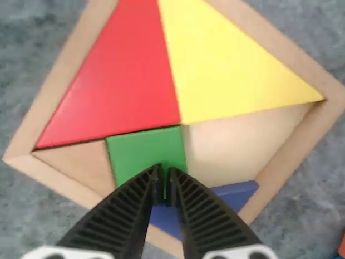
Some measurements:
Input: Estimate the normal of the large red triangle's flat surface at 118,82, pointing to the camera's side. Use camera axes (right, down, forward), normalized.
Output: [0.03, 0.20, -0.98]
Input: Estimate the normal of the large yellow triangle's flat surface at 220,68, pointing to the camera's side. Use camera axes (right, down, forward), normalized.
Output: [0.05, 0.20, -0.98]
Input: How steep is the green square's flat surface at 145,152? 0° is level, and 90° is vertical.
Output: 1 deg
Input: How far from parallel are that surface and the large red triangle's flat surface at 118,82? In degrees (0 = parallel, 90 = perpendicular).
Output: 2 deg
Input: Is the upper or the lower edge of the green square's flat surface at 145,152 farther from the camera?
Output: lower
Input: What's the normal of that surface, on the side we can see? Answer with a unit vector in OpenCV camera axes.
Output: [0.05, 0.22, -0.97]
